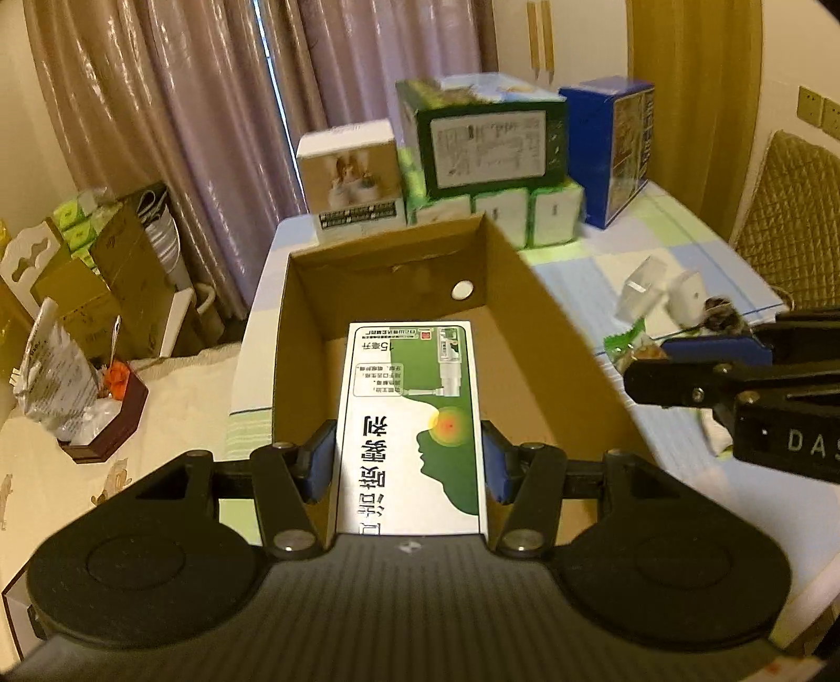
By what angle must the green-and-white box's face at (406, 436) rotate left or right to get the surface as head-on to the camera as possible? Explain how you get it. Normal (right, down, forward): [0.00, -0.62, -0.78]
Result: Turn it right by 2°.
